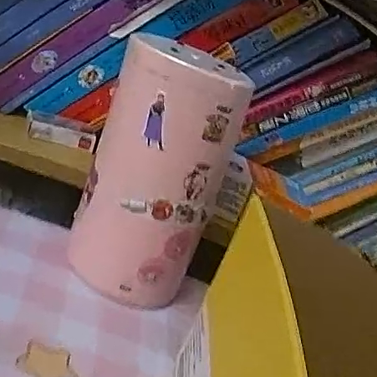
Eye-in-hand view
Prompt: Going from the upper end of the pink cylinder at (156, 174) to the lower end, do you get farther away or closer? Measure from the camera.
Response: farther away

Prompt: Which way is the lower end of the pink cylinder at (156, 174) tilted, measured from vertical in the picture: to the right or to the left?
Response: left

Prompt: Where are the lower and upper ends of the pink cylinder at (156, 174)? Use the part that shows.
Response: (109, 300) and (195, 48)

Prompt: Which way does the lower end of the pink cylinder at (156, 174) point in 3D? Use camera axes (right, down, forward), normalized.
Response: (-0.37, 0.87, 0.32)

